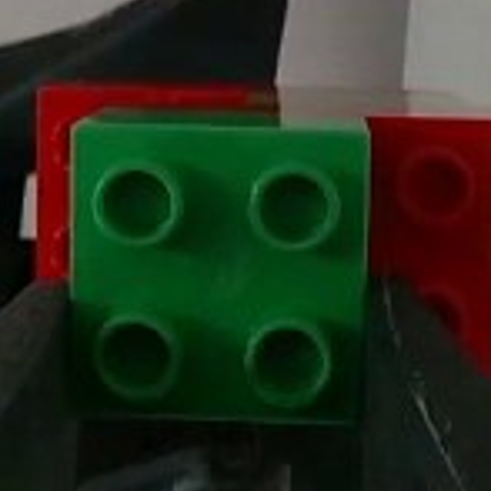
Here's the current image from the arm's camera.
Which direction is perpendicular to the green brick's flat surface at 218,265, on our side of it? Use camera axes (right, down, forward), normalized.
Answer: x=-0.03, y=0.11, z=-0.99
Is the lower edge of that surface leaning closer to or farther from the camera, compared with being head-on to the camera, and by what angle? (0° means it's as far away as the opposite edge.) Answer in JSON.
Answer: {"direction": "farther", "degrees": 7}
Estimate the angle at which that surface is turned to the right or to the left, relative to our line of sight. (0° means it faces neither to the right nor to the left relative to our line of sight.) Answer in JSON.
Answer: {"direction": "left", "degrees": 3}
